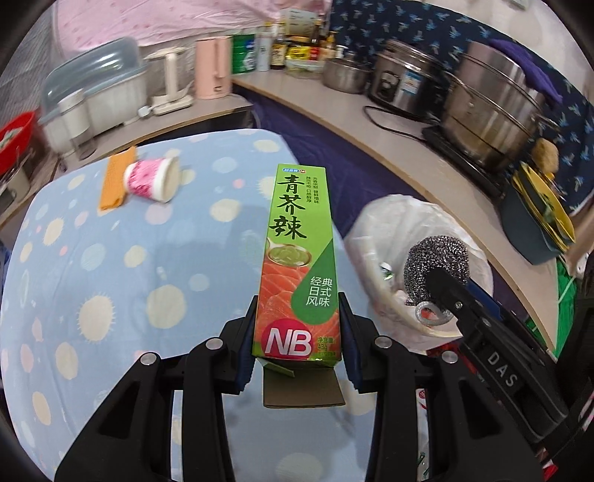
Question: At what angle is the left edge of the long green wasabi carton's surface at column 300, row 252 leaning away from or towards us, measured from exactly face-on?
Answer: towards us by 9°

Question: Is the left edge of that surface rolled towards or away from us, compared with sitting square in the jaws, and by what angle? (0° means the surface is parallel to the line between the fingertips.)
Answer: towards us by 6°

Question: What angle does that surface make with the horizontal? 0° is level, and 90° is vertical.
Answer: 5°

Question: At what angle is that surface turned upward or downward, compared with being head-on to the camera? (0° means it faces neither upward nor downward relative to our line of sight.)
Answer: upward by 37°

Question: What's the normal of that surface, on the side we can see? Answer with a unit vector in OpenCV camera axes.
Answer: x=0.11, y=-0.64, z=-0.76

